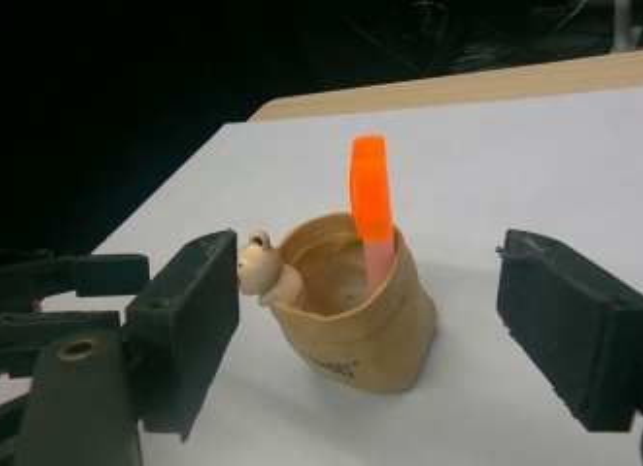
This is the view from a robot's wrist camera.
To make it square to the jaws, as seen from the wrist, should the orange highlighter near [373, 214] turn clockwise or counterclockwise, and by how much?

Turn it clockwise by 10°.

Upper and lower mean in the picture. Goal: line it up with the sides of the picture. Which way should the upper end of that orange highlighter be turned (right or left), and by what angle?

Turn it right by 7°.

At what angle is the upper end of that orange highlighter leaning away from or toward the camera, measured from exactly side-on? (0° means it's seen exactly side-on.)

Toward by 34°.

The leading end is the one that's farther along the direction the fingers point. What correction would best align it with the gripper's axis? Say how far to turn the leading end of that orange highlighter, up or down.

Turn it up by 73°.

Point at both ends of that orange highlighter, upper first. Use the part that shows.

[363, 136] and [382, 291]

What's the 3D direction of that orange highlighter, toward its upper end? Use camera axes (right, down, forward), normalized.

(-0.17, -0.81, -0.56)

